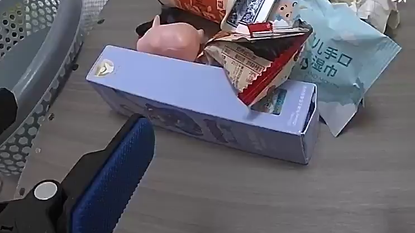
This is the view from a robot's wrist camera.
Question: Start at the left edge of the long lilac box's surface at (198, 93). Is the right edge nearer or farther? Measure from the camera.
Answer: Nearer.

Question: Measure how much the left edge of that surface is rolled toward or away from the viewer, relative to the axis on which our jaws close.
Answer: Away from the viewer by 7°.

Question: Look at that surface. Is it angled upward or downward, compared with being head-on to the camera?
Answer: Upward.

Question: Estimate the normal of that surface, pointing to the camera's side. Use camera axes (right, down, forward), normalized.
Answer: [-0.31, -0.44, -0.84]

